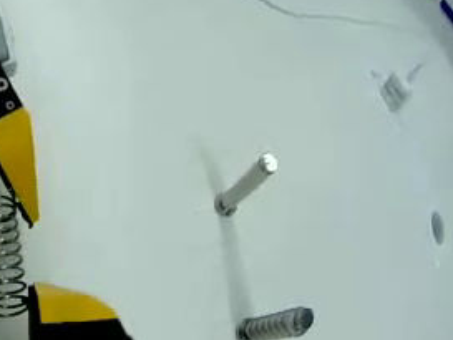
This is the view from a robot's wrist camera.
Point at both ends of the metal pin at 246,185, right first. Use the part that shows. 275,157 and 217,211
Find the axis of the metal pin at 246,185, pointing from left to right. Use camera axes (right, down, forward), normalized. (0.46, -0.46, -0.76)
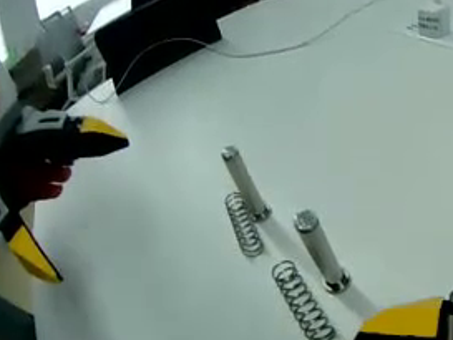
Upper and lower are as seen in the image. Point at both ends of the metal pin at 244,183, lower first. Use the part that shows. 263,218 and 227,147
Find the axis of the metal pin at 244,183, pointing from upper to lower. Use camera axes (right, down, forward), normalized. (0.39, 0.71, 0.58)
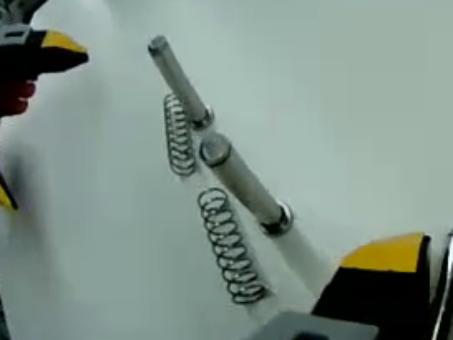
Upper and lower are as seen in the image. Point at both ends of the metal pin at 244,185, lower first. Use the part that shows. 287,229 and 205,137
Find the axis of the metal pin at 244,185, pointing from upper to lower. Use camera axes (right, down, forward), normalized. (0.45, 0.49, 0.75)
